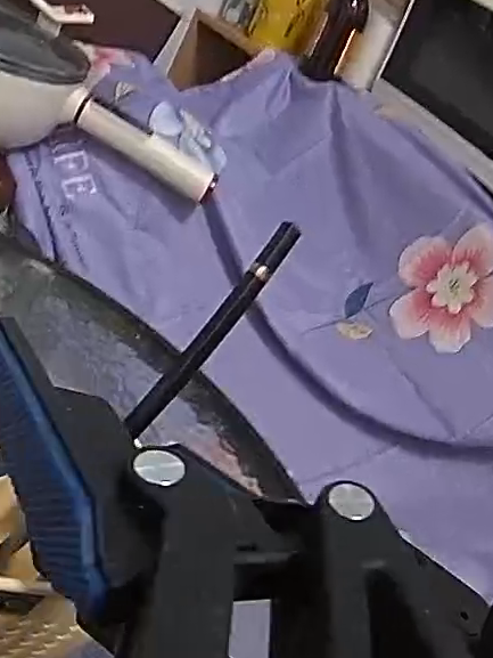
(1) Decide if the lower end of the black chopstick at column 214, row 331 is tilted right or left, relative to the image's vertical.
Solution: left
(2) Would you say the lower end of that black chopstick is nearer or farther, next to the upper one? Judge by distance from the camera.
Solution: nearer
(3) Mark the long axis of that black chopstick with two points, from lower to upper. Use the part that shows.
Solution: column 126, row 433 and column 294, row 223
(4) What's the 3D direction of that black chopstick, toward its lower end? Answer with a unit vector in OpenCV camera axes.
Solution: [-0.62, 0.76, -0.17]
